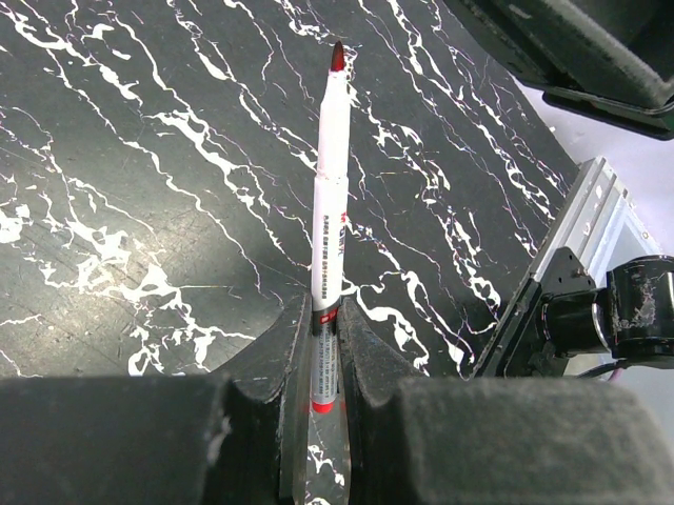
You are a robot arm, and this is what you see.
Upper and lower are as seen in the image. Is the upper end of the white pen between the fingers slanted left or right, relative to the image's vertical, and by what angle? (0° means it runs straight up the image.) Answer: Right by 3°
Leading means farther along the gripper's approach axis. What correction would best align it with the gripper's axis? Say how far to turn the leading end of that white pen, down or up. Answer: Turn it down by 66°
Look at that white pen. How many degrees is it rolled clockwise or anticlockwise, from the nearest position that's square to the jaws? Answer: Clockwise by 3°
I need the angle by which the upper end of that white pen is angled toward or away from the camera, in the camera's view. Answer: Toward by 28°
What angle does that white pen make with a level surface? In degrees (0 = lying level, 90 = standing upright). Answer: 38°
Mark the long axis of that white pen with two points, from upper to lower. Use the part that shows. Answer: (337, 42) and (321, 413)
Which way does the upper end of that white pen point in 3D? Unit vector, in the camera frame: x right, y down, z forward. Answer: x=0.05, y=-0.90, z=-0.44
